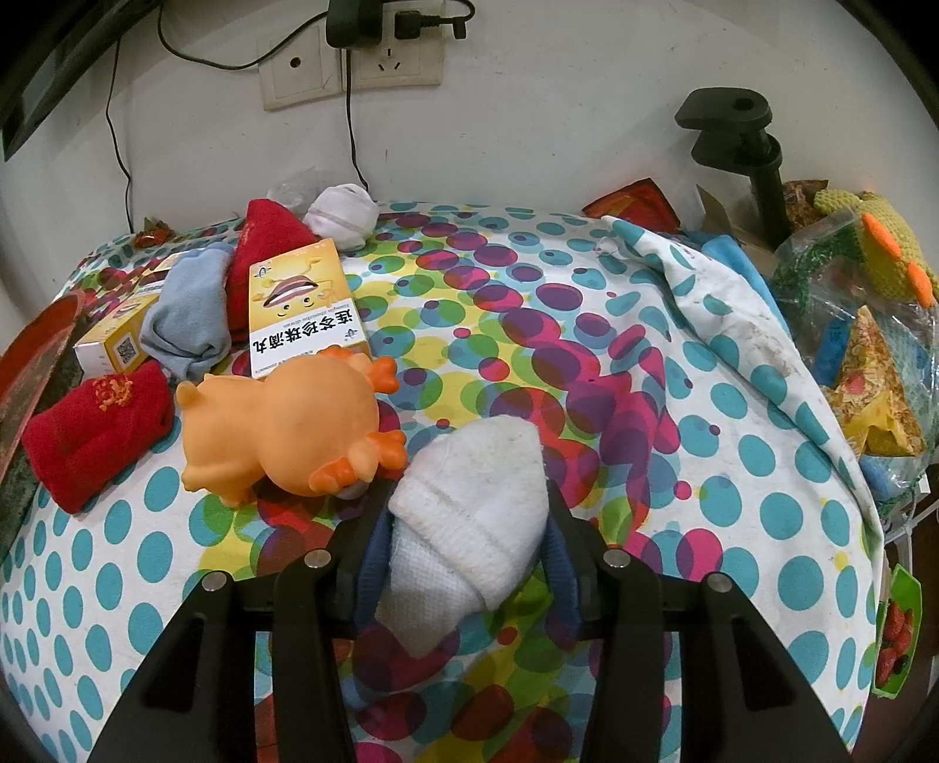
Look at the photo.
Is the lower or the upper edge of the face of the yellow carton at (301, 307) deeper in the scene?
upper
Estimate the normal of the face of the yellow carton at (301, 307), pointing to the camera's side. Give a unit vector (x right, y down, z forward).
x=0.07, y=-0.57, z=-0.82
